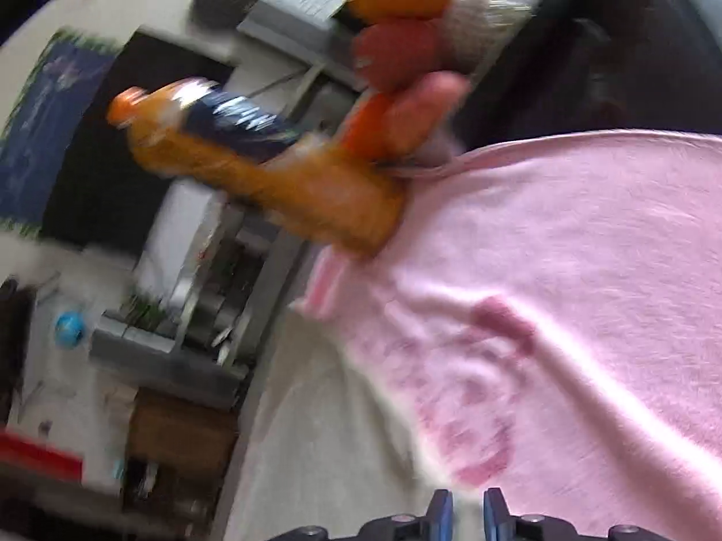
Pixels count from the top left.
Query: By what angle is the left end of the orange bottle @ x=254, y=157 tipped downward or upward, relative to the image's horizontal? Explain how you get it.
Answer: Ends: left x=115, y=96; right x=393, y=232
Result: 26° upward
